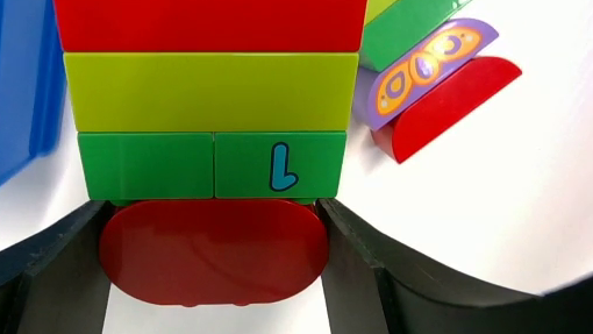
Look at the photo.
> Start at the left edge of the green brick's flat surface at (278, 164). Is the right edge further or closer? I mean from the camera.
Further.
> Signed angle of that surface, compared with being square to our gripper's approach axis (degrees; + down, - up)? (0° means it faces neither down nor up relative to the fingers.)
-21
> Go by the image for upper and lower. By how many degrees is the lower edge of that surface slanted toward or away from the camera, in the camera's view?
31° away from the camera.
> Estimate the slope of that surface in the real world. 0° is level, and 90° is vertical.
13°.
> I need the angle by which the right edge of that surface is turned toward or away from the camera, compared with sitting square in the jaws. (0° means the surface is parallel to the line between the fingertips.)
2° away from the camera.
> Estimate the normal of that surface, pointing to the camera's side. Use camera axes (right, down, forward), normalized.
x=0.16, y=0.51, z=-0.85
